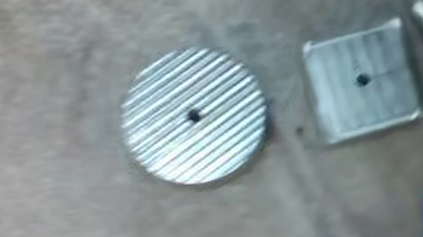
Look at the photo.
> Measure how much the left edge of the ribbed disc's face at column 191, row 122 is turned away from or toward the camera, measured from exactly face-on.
away from the camera by 7 deg
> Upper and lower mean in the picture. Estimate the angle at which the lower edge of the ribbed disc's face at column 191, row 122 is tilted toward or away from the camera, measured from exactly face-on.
toward the camera by 9 deg
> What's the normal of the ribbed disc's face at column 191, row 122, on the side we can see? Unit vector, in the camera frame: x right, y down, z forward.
(-0.09, -0.17, -0.98)
